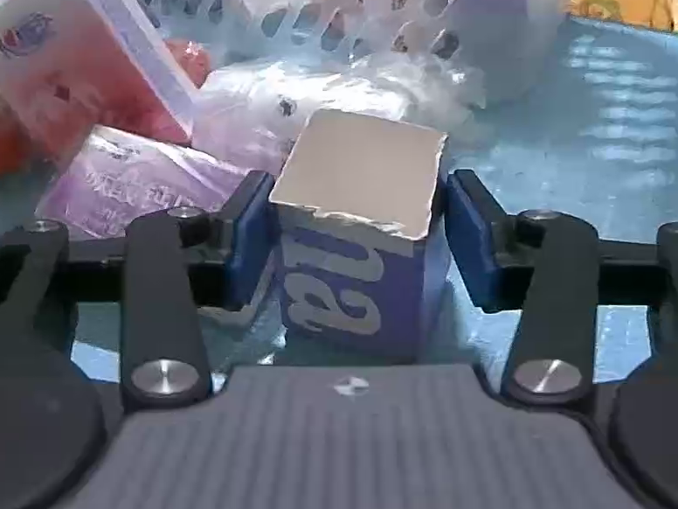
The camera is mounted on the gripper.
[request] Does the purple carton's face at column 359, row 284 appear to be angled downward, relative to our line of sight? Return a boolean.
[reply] true
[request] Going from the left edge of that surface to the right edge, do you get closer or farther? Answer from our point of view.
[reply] closer
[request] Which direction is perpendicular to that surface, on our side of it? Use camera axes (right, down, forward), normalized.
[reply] (-0.31, 0.70, -0.64)
